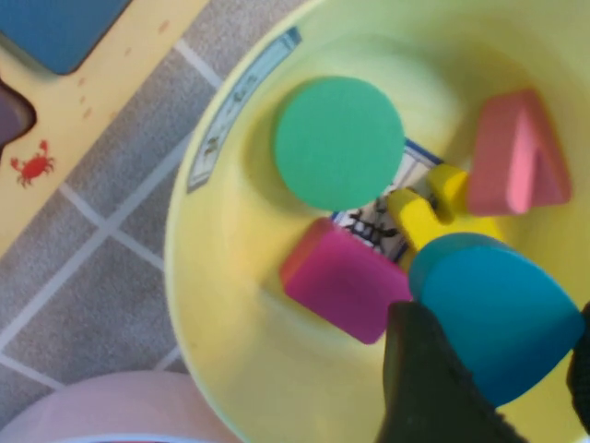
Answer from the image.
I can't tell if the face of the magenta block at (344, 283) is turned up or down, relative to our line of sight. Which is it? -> down
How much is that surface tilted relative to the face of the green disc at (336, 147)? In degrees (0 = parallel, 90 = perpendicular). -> 0 degrees
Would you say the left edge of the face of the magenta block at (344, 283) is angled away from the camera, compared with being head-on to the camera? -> no
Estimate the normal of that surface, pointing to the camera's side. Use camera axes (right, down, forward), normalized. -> (0.09, 0.27, -0.96)
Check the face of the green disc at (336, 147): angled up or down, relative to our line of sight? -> down
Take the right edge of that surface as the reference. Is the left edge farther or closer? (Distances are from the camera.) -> closer
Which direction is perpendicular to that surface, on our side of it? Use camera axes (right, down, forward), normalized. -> (0.09, 0.27, -0.96)
